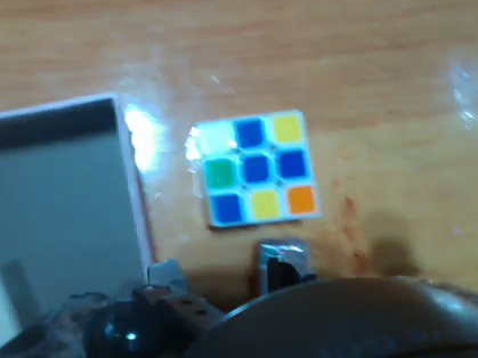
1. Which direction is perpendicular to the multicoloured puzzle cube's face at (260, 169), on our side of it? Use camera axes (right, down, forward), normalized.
(0.16, -0.03, -0.99)
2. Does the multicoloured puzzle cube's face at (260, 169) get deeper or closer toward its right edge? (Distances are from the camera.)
Deeper.
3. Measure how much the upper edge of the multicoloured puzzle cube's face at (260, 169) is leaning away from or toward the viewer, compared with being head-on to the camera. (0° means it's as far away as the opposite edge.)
3° away.
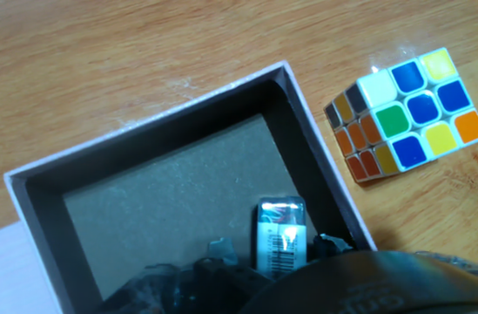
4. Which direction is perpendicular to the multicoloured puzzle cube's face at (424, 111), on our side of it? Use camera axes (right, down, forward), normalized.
(0.12, -0.16, -0.98)
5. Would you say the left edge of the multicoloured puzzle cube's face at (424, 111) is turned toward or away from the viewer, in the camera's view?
Toward.
